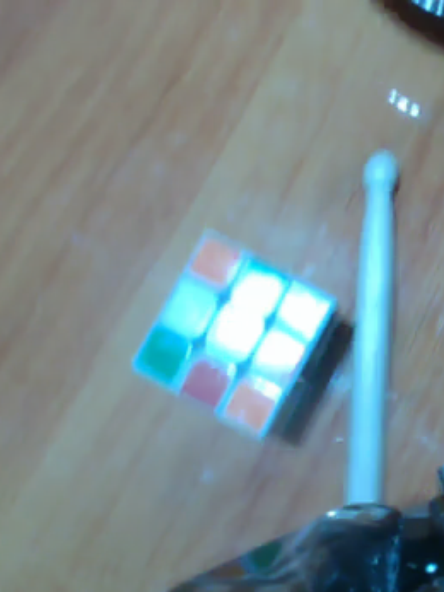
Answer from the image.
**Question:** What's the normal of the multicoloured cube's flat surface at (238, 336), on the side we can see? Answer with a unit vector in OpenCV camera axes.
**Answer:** [-0.18, -0.10, -0.98]

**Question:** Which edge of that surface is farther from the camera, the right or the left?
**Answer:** left

